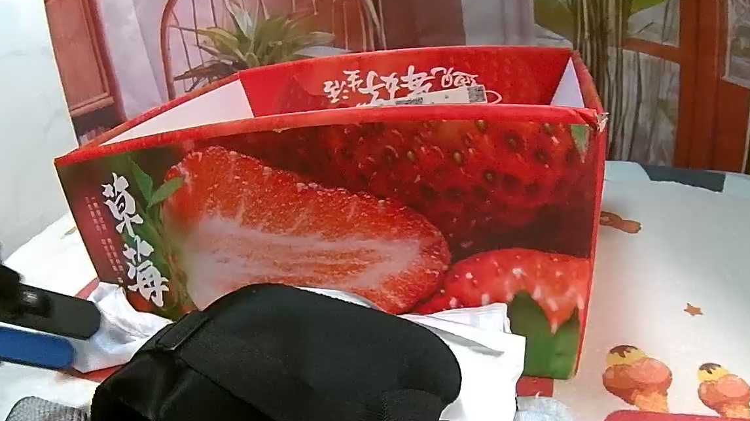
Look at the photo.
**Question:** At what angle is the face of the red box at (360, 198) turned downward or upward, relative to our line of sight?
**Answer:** 26 deg down

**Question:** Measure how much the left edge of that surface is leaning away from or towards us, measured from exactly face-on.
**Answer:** 23 deg away

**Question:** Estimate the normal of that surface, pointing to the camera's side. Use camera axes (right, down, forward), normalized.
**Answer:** x=-0.33, y=0.42, z=-0.84

